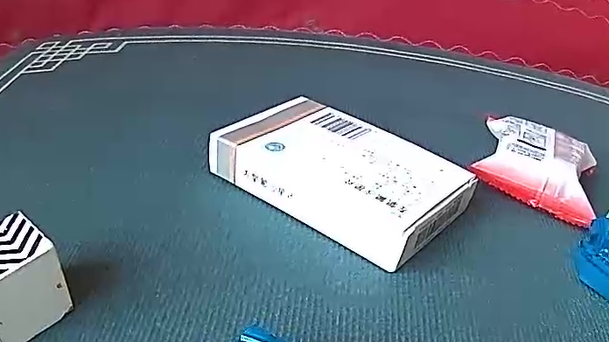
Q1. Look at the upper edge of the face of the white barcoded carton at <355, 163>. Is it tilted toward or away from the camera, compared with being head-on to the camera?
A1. Away

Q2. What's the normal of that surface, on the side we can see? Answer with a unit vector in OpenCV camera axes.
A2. [0.07, -0.85, -0.52]

